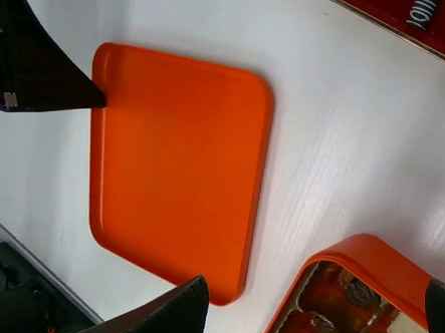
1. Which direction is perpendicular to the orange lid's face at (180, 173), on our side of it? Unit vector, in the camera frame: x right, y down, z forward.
[-0.66, 0.05, -0.75]
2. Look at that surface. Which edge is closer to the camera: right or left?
Right.
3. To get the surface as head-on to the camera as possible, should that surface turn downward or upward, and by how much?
Turn it 6 degrees up.
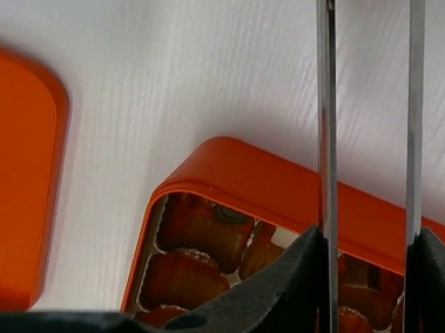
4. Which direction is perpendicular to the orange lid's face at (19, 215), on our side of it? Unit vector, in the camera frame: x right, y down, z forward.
[-0.32, 0.43, -0.84]
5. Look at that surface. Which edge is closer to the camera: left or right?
Right.
